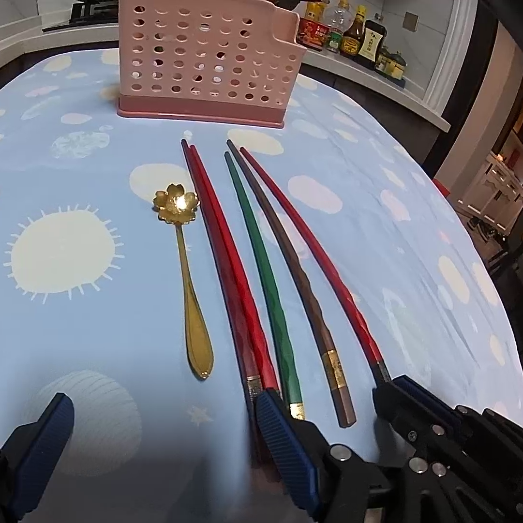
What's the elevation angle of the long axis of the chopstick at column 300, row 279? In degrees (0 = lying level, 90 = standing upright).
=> 1°
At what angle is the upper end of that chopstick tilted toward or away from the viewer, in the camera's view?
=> away from the viewer by 36°
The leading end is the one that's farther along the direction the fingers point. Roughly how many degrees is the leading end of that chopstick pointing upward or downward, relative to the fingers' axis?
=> upward by 46°
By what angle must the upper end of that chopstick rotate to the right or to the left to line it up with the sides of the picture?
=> turn it to the right by 23°
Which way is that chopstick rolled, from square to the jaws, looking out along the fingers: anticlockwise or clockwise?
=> anticlockwise
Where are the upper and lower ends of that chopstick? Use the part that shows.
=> column 227, row 141 and column 348, row 427
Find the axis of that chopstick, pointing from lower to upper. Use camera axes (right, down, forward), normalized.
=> x=-0.31, y=-0.78, z=0.54
